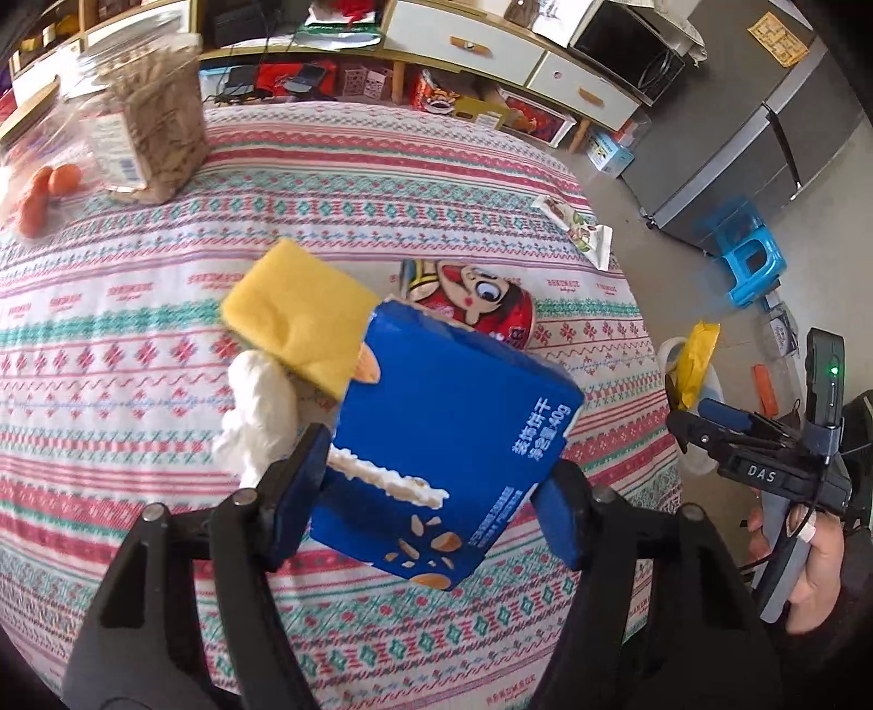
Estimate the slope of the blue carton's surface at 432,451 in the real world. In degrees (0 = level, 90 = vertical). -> 44°
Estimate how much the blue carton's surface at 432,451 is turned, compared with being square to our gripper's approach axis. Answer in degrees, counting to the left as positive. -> 8
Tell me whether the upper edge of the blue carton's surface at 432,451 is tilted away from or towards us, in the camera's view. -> Towards
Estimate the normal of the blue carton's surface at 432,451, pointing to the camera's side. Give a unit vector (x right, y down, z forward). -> [-0.09, 0.24, -0.97]
